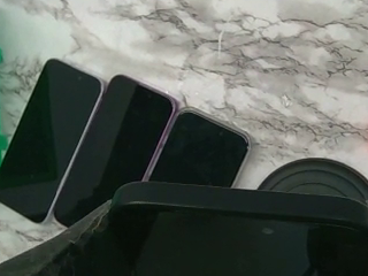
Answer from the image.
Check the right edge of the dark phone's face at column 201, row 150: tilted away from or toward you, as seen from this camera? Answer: toward
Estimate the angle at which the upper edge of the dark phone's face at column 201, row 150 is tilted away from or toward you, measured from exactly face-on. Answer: 6° away
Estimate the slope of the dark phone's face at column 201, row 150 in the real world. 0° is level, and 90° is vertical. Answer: 1°
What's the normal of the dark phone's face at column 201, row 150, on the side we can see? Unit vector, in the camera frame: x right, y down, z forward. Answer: (-0.39, -0.12, -0.91)
